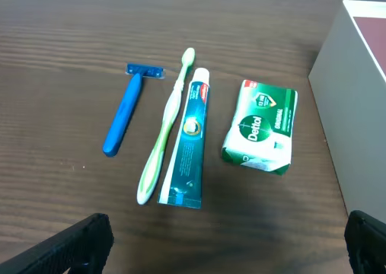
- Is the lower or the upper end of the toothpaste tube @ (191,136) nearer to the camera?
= The lower end.
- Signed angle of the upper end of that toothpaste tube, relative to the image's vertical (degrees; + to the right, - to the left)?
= 10
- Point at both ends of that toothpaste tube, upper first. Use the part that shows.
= (203,68) and (179,206)
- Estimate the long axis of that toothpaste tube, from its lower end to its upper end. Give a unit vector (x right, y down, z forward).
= x=0.15, y=-0.87, z=0.46
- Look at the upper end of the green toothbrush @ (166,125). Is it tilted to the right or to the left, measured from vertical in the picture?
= To the right.
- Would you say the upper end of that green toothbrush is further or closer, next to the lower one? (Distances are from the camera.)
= Further.
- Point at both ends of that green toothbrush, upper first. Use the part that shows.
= (191,47) and (141,204)
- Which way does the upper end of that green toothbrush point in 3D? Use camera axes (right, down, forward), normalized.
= x=0.20, y=-0.84, z=0.51
